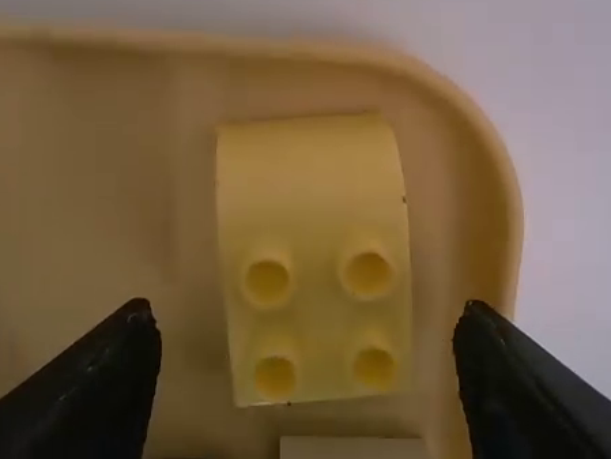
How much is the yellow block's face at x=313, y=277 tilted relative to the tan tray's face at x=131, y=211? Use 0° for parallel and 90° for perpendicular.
10°
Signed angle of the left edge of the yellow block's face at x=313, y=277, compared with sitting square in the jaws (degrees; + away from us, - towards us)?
-1
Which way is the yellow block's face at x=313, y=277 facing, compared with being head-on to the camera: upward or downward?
down
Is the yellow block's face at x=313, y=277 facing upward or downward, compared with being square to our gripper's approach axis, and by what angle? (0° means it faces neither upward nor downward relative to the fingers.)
29° up
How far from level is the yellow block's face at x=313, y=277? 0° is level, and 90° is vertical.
9°
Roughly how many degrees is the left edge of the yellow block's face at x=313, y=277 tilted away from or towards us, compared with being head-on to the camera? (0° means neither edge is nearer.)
2° towards
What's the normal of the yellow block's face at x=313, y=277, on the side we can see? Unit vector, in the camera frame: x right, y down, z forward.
[0.01, 0.13, -0.99]
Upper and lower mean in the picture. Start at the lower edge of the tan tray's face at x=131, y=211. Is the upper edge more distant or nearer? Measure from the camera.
nearer
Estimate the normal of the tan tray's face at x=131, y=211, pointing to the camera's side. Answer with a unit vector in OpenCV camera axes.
[0.00, 0.29, -0.96]
